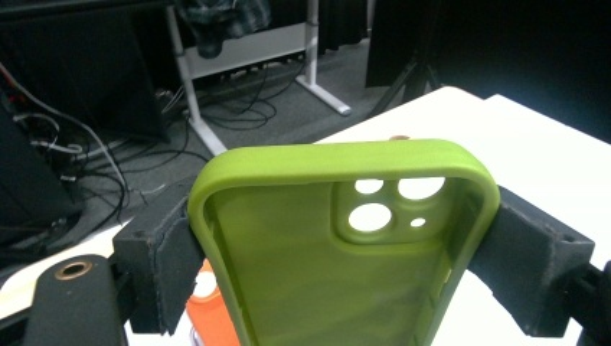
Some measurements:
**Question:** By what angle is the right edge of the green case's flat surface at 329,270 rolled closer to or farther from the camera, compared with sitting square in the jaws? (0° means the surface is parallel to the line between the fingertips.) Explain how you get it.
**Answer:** Normal (right, down, forward): (0.05, 0.52, -0.85)
Line between the fingertips: (1.00, 0.01, 0.00)
Result: farther by 3 deg

